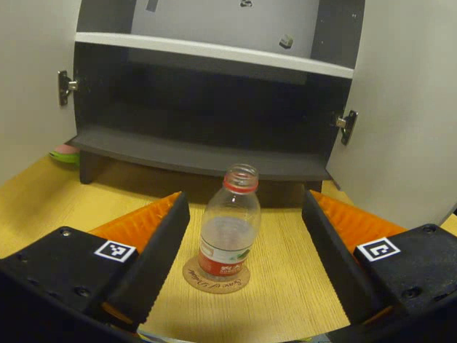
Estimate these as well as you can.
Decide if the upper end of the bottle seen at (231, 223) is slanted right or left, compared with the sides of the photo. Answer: Right.
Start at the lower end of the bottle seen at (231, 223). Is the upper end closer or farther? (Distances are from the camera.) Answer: Closer.
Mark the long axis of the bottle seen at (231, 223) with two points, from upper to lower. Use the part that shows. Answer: (243, 164) and (219, 279)
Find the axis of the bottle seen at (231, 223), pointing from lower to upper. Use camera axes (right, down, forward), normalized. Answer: [0.14, -0.89, -0.43]
